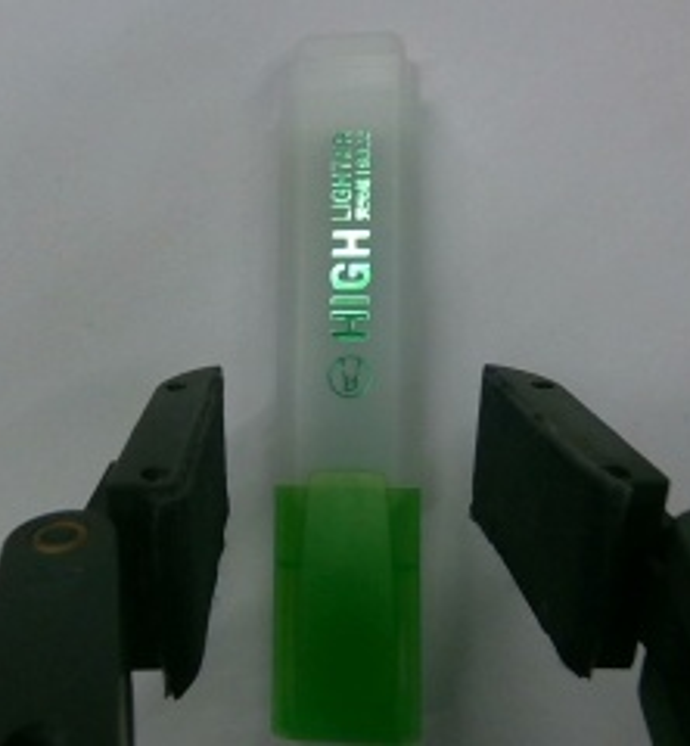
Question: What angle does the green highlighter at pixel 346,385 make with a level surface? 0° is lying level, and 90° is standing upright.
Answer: 1°

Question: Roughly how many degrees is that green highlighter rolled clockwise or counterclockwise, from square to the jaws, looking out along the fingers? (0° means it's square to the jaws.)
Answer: 0°

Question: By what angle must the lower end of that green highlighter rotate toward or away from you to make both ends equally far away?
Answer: turn it 12° away from me

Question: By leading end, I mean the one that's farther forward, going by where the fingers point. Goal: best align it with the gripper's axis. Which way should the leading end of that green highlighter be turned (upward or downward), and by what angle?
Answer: turn it 62° downward

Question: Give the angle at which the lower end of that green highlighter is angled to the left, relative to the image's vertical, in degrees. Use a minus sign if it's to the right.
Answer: -1

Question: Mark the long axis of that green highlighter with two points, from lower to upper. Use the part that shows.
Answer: 349,740 and 342,37

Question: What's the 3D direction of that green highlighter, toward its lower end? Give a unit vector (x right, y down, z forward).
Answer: x=0.01, y=0.98, z=-0.18

